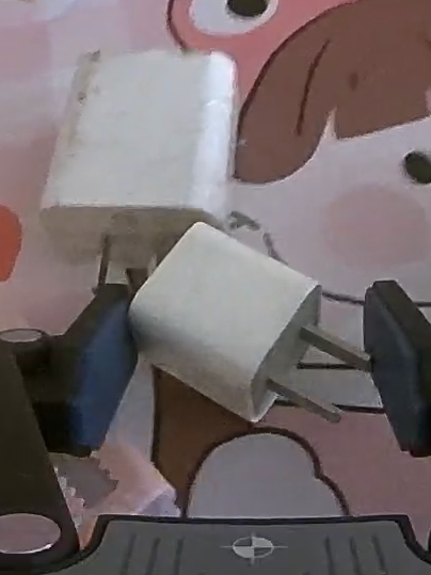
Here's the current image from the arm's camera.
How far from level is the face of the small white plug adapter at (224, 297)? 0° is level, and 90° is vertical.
1°
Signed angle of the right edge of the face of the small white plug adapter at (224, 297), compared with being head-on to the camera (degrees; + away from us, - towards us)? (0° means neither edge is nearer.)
-5
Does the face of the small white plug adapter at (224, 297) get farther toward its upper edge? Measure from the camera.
yes
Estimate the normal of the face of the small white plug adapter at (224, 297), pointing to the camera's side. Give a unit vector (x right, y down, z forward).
[-0.09, -0.46, -0.88]
